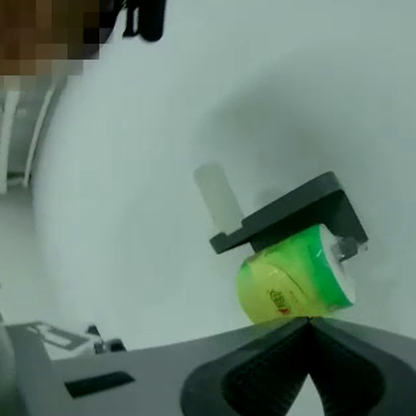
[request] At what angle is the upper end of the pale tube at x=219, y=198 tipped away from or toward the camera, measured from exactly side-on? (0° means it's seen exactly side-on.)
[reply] Away from the camera by 22°.
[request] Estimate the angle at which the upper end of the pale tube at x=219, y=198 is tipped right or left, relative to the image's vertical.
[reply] Left by 22°.
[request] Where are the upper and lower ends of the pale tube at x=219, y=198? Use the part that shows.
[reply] x=205, y=163 and x=233, y=231
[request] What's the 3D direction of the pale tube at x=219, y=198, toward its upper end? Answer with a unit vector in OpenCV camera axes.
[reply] [-0.34, -0.88, 0.34]
